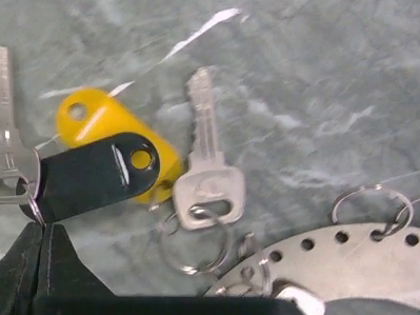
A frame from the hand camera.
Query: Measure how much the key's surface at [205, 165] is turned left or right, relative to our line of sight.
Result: Right by 18 degrees.
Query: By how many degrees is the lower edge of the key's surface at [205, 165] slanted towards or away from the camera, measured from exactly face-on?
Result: Away from the camera by 7 degrees.
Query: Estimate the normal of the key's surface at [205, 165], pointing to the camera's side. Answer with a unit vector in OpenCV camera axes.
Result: x=0.31, y=0.09, z=-0.95
